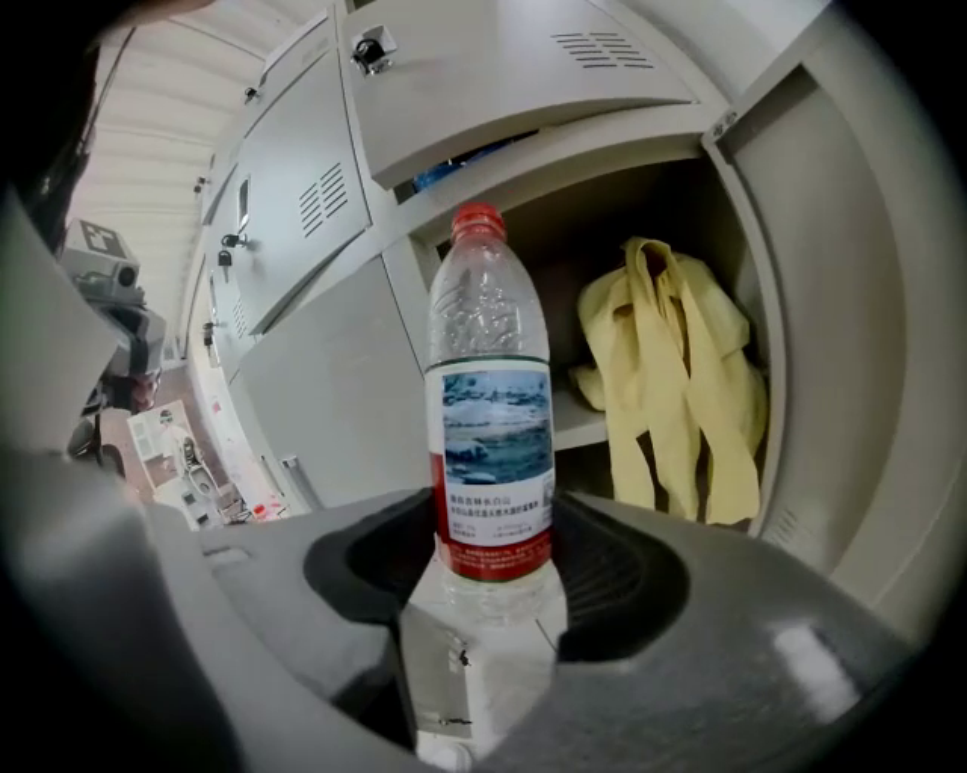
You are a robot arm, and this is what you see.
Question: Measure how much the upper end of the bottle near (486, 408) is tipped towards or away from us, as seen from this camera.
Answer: away from us by 7 degrees

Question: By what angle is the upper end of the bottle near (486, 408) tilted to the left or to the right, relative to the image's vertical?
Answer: to the left by 2 degrees

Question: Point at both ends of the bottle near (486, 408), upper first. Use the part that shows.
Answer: (479, 203) and (495, 623)

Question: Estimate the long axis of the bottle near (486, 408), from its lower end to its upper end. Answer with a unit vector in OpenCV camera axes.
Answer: x=-0.04, y=-0.99, z=0.15

